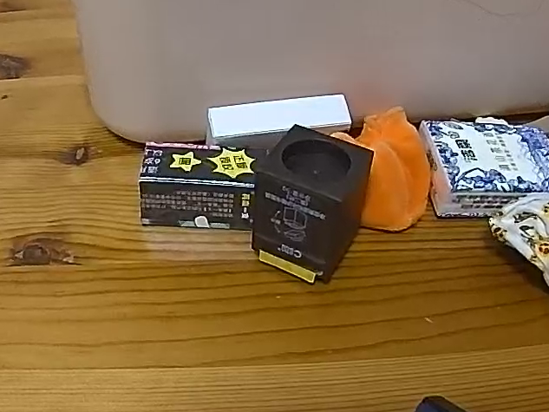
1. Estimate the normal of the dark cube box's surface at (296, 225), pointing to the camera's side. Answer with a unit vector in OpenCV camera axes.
[-0.43, 0.58, -0.69]
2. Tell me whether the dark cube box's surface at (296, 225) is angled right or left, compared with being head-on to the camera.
Left
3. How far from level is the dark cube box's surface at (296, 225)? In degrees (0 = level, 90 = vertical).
90 deg
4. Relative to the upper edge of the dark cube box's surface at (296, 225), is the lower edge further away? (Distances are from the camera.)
Yes
